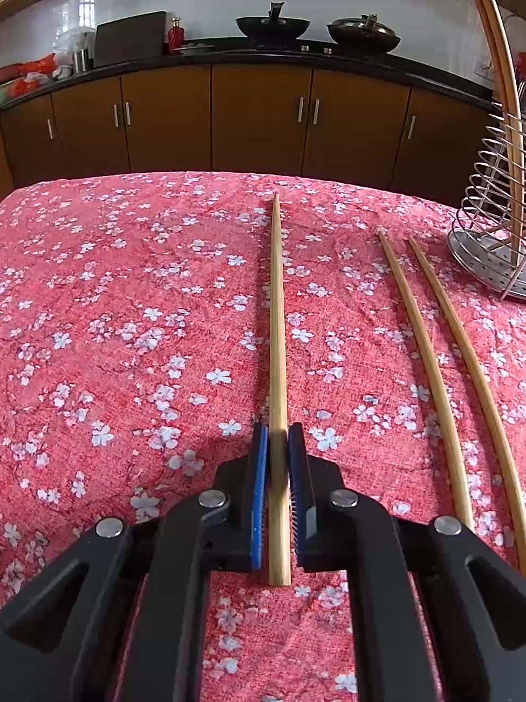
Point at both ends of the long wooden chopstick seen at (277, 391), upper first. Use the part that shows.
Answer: (276, 193) and (279, 586)
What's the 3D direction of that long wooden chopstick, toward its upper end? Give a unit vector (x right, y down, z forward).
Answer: [0.02, -0.78, 0.62]
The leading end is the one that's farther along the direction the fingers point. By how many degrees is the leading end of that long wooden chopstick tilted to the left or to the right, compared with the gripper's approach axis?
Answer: 0 deg.
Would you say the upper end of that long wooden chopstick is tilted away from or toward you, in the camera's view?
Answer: Away.
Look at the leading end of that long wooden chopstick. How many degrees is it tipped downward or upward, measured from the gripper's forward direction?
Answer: Up by 36 deg.
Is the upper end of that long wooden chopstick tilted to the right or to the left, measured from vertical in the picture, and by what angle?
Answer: 0 deg.
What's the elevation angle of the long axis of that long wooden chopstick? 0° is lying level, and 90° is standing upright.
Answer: 0 deg.
